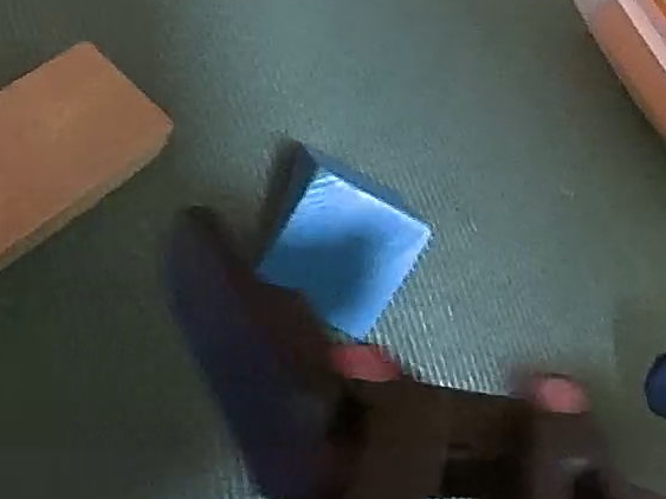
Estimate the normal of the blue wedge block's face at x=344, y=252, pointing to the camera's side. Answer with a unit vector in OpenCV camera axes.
x=0.22, y=0.23, z=-0.95
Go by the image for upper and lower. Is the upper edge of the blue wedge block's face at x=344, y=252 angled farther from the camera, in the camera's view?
no
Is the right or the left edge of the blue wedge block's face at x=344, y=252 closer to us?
the left edge
